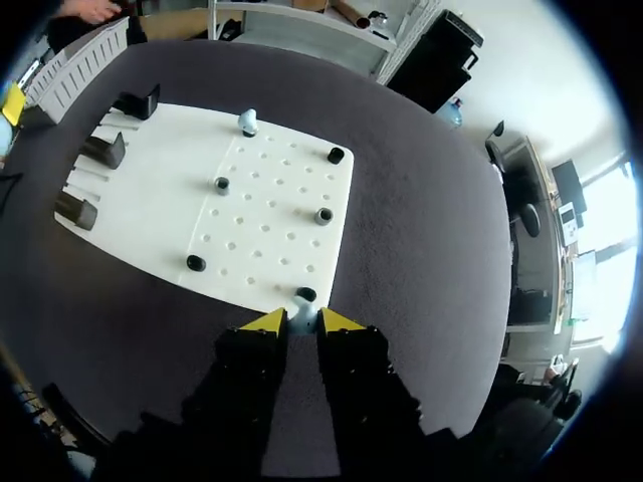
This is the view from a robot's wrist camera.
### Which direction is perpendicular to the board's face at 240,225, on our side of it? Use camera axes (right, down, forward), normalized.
(0.32, -0.19, -0.93)

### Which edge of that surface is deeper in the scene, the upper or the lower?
the upper edge

